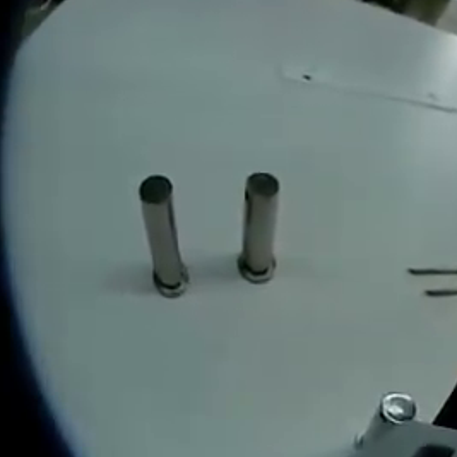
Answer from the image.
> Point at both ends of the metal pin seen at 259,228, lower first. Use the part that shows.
261,283 and 262,173
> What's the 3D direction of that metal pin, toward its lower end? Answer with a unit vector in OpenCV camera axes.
x=0.03, y=0.73, z=0.69
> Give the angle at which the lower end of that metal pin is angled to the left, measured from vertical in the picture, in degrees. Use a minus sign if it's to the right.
1
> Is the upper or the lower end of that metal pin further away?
The lower end.
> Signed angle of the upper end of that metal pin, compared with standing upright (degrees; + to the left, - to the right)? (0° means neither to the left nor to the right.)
3
